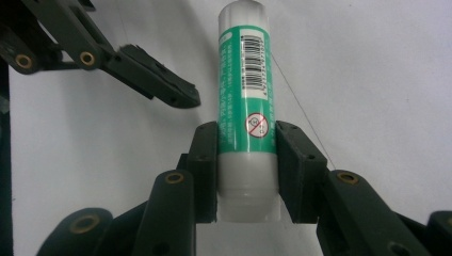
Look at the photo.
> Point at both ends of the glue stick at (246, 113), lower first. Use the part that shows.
(248, 221) and (244, 0)
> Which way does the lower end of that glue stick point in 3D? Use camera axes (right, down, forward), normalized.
x=-0.01, y=0.97, z=-0.25
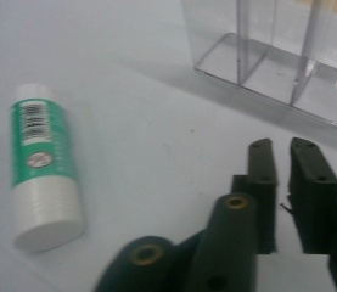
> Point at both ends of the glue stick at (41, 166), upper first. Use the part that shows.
(34, 84) and (48, 248)
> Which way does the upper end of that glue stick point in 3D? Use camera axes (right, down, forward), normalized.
x=-0.28, y=-0.76, z=0.59
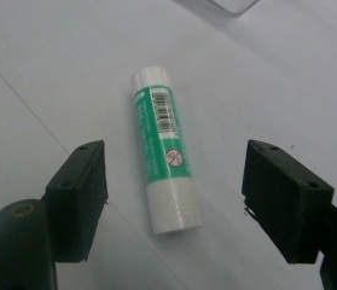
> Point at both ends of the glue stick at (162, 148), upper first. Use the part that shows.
(147, 67) and (178, 230)
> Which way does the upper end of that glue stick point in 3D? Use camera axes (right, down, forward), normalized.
x=-0.18, y=-0.92, z=0.34
